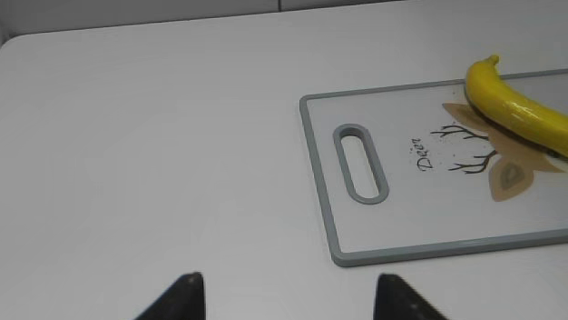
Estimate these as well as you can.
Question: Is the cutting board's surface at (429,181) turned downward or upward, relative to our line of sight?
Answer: Upward

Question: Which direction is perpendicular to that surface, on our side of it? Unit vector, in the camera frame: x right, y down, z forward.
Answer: (-0.03, -0.69, -0.73)

